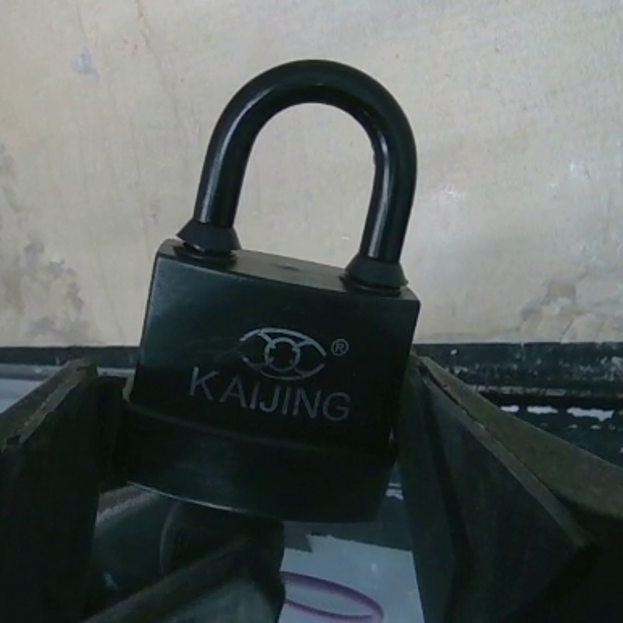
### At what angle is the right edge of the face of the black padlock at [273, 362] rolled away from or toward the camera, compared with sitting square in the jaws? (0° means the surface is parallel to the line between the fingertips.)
away by 1 degree

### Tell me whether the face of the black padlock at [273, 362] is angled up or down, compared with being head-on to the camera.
down

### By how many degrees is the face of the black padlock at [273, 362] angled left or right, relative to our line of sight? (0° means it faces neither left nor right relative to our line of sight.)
right by 3 degrees

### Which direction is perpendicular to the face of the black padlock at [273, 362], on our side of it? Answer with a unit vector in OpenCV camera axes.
x=0.10, y=0.17, z=-0.98

